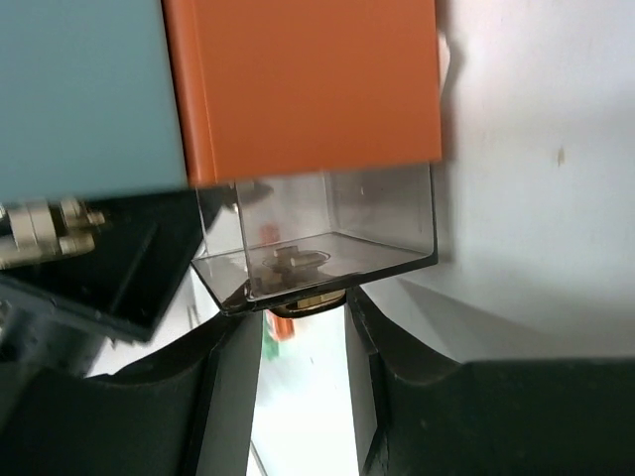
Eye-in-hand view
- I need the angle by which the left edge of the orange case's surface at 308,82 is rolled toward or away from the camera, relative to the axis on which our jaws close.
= toward the camera by 26°
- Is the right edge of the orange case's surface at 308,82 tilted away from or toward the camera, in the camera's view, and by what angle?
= away from the camera by 25°
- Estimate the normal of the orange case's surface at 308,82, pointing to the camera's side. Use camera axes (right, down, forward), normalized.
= [0.43, 0.10, -0.90]
